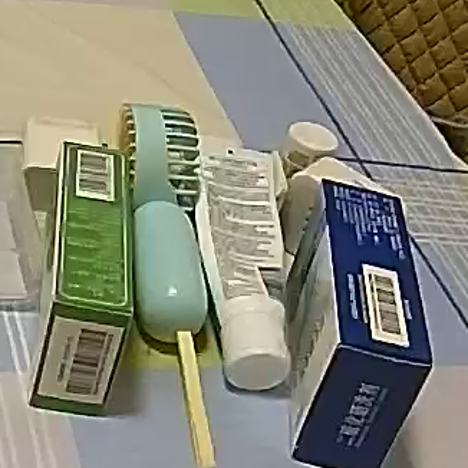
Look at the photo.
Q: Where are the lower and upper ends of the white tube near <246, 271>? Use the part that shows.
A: <255, 393> and <235, 148>
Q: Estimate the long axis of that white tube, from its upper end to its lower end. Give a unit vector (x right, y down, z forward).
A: (0.04, 0.66, -0.75)
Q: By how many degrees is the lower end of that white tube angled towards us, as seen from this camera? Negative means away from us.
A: 47
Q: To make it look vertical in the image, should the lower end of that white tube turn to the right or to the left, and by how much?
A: Turn it 5° left.
